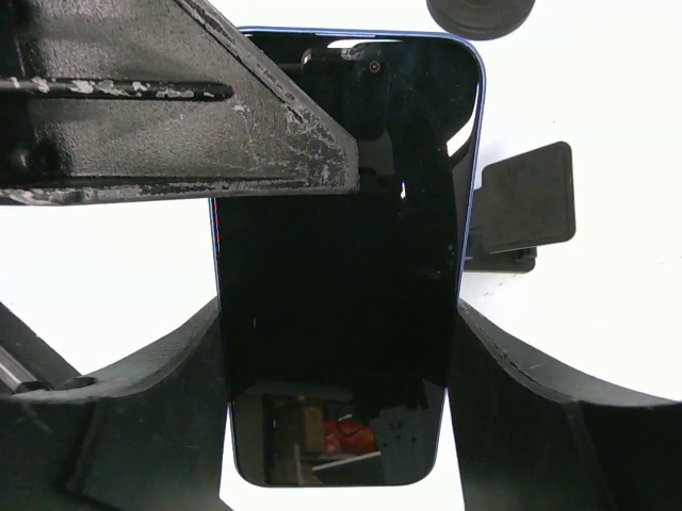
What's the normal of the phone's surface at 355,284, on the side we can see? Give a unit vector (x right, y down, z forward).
x=0.04, y=0.32, z=-0.95
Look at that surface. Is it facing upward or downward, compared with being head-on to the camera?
Downward.
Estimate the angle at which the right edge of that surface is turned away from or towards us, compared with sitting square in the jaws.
3° away from us.
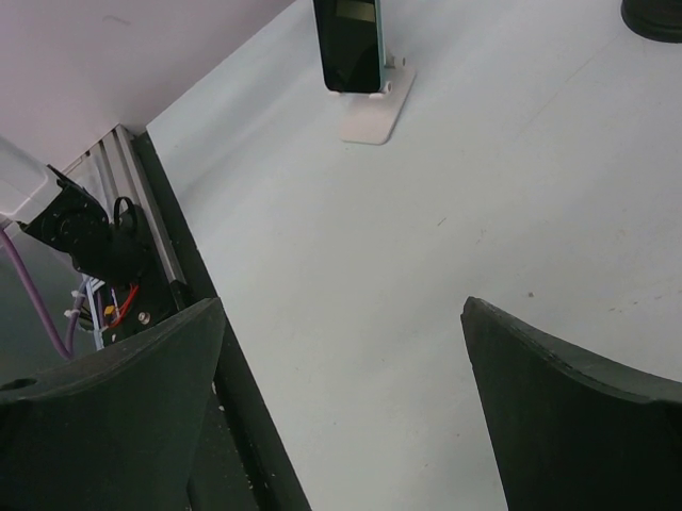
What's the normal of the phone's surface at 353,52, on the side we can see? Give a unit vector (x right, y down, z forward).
x=-0.52, y=0.57, z=-0.64
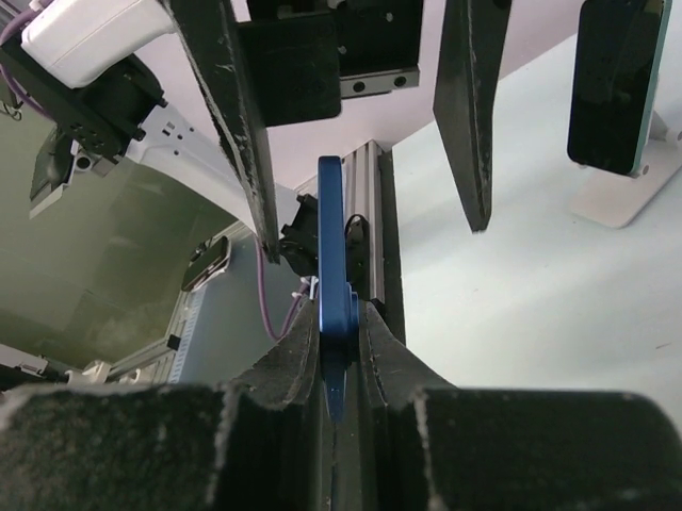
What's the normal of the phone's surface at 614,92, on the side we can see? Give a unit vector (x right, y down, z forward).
x=-0.89, y=0.38, z=-0.25
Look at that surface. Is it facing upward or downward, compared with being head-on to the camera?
Downward.
